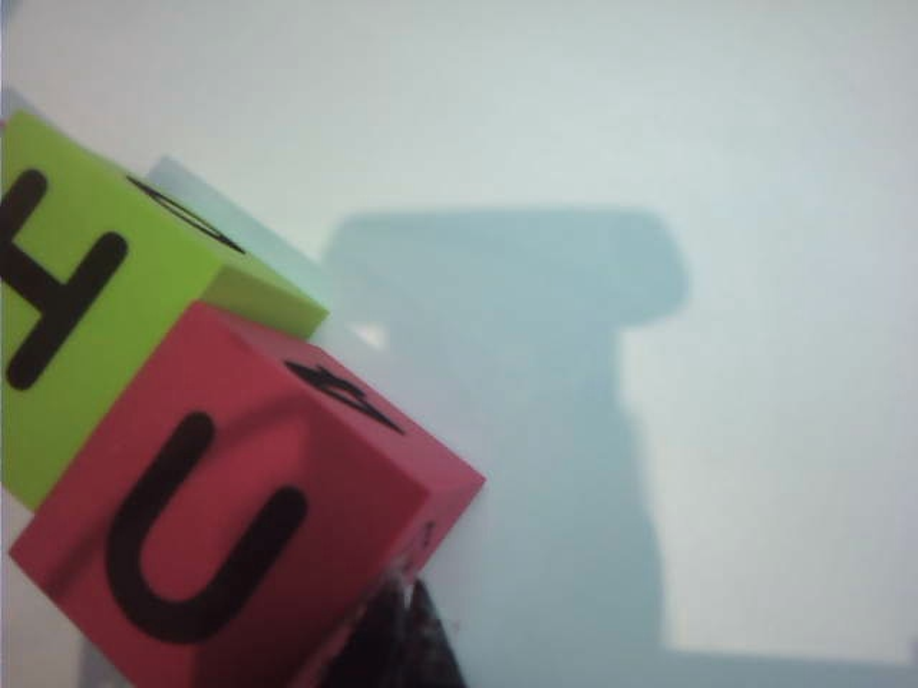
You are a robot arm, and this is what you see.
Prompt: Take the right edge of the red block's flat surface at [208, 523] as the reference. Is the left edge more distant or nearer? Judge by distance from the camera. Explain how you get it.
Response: Normal (right, down, forward): (-0.13, -0.14, -0.98)
Result: More distant.

